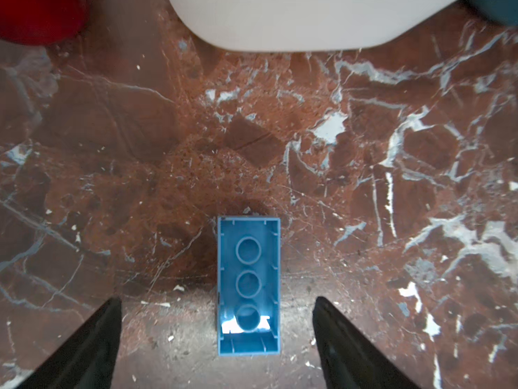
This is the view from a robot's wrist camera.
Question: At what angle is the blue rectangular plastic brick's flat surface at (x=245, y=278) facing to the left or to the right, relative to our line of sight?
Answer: 12 deg right

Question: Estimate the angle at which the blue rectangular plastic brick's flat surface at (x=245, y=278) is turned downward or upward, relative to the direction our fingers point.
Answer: 27 deg up

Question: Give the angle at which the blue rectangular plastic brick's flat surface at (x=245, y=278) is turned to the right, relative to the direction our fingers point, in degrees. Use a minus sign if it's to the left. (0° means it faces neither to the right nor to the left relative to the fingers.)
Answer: 5

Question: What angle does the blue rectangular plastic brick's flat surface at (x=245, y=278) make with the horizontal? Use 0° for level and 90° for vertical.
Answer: 2 deg

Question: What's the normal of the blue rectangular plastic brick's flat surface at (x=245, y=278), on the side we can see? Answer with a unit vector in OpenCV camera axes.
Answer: [0.26, 0.05, -0.96]

